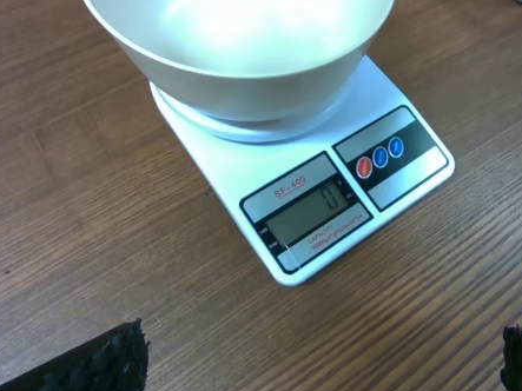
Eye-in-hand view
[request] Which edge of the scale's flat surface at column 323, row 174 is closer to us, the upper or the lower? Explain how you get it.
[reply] Normal (right, down, forward): x=0.00, y=-0.32, z=-0.95
Result: Lower.
